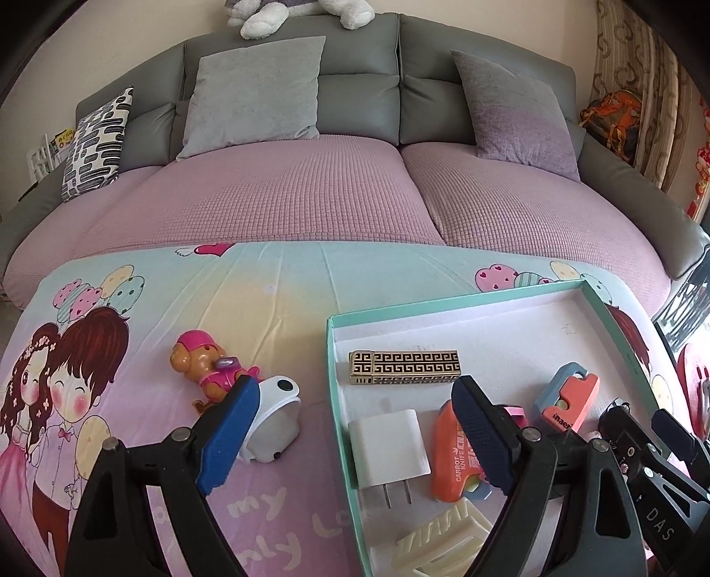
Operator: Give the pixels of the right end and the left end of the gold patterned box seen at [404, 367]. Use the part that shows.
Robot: [461, 365] and [348, 368]
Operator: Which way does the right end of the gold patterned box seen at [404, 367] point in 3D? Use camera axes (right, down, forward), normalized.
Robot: (1.00, 0.01, 0.00)
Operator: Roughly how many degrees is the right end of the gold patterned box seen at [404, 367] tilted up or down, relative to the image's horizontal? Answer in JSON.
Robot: {"direction": "up", "degrees": 1}
